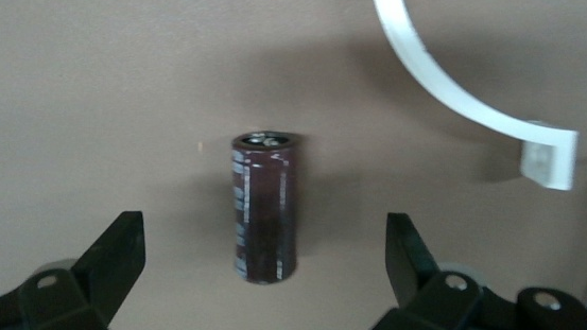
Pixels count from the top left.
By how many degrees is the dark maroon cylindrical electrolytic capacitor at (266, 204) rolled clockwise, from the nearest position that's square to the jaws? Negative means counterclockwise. 3
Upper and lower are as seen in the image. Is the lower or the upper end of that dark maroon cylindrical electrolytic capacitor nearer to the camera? upper
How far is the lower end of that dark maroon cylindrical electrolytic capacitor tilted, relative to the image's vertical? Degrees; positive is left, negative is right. 2
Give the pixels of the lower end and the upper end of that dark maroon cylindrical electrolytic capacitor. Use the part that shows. (263, 283) and (268, 132)
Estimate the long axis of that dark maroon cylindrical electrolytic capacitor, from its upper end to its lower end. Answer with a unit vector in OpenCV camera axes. [-0.04, 0.95, 0.32]
